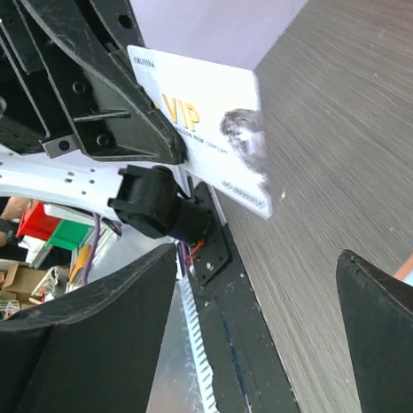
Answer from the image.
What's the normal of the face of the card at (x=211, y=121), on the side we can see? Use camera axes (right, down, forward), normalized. x=-0.80, y=0.46, z=-0.39
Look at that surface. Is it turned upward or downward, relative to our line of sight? Down
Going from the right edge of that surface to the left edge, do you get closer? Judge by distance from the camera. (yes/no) No
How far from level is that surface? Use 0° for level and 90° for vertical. 51°
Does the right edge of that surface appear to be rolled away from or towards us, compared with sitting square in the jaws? Towards
